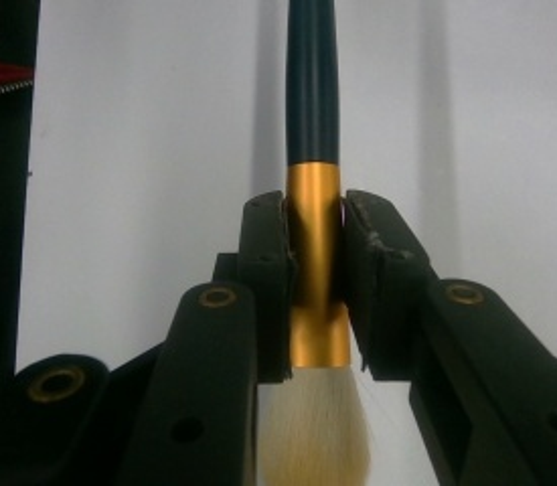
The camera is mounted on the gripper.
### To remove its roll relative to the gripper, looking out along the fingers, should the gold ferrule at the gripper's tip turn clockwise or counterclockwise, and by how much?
Turn it clockwise by 2°

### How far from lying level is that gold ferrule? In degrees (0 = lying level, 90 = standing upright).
1°

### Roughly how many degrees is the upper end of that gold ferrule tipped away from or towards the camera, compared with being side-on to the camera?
Away by 8°

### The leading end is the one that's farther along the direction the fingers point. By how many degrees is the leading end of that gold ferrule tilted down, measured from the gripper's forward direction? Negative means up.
-62

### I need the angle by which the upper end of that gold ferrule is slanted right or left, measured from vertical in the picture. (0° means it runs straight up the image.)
Left by 2°

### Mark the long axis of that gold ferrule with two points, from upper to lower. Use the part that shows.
(x=313, y=162) and (x=321, y=365)

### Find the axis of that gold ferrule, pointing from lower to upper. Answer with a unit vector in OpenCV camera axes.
[-0.02, -0.98, 0.18]

